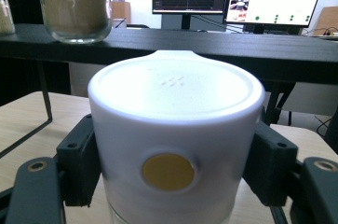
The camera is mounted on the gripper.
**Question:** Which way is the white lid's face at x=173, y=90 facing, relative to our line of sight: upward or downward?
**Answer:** up

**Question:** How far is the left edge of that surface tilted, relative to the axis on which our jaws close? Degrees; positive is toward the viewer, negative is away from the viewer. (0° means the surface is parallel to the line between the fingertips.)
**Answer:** 0

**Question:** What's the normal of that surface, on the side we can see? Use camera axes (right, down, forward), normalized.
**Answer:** x=0.06, y=-0.82, z=-0.57

